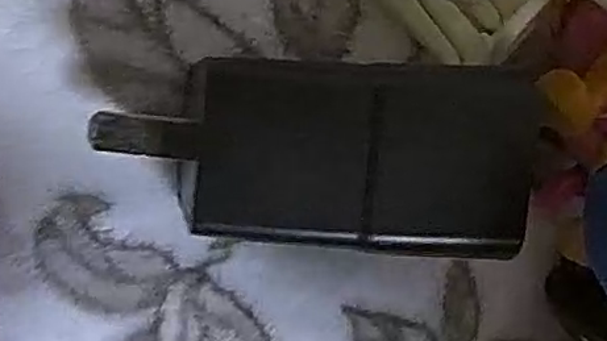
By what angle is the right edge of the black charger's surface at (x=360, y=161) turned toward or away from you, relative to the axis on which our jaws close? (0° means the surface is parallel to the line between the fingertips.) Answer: 4° away
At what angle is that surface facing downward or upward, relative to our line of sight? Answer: 5° down
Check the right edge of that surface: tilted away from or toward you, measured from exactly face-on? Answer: away
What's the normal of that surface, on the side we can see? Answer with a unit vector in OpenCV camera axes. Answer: (0.15, 0.10, -0.98)
